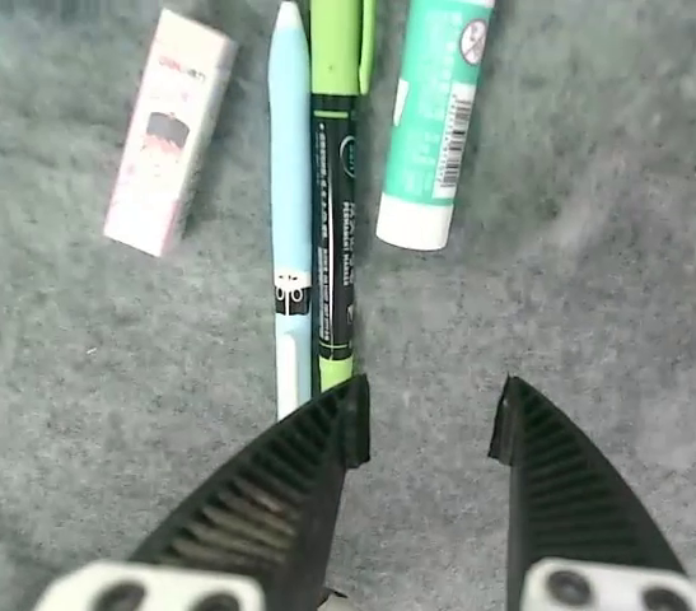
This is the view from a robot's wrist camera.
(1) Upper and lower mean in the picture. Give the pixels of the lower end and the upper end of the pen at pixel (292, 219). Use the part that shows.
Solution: (294, 417) and (288, 1)
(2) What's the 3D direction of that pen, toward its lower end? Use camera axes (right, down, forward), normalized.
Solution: (-0.02, 0.94, 0.35)
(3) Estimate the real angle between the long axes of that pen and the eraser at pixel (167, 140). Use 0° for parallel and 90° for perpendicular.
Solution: 20°
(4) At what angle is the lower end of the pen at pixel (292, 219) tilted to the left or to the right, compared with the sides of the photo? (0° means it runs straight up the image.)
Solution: 1° to the right
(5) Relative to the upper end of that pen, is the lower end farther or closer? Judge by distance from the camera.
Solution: Farther
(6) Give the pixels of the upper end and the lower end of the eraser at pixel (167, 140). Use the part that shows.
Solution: (200, 23) and (135, 251)
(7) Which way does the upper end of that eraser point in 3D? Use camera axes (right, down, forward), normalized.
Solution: (0.35, -0.90, -0.28)
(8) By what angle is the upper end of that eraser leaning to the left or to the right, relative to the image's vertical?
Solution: 16° to the right
